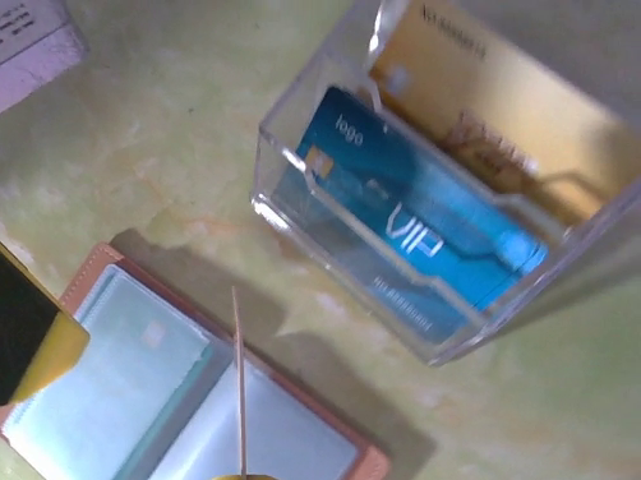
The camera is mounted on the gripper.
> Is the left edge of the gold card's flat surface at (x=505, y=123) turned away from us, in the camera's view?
yes
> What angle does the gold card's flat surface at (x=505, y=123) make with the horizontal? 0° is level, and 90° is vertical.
43 degrees
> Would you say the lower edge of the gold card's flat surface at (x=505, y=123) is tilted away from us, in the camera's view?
yes
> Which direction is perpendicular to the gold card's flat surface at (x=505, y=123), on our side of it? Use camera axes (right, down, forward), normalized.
(-0.53, 0.35, -0.77)
